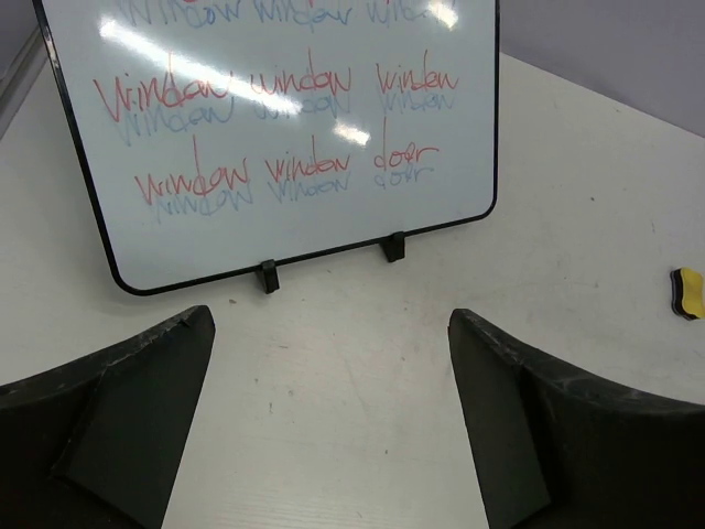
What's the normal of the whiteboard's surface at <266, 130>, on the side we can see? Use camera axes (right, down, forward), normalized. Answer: x=0.43, y=0.27, z=-0.86
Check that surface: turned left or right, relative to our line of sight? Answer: right
